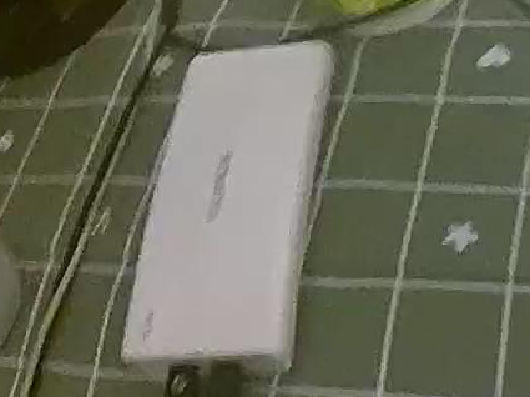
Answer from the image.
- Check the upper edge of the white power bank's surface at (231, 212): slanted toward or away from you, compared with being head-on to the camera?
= away
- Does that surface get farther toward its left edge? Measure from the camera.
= yep
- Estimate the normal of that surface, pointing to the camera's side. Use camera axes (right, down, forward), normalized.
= (-0.33, -0.54, -0.77)
